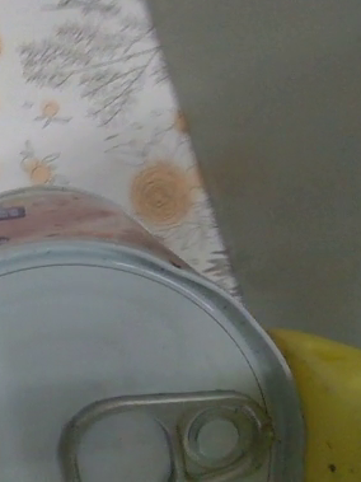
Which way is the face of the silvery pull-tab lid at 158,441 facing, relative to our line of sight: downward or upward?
downward
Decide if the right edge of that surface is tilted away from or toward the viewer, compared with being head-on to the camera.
away from the viewer
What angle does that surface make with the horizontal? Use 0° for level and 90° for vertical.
14 deg
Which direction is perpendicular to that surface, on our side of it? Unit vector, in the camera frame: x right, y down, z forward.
(0.25, 0.19, -0.95)
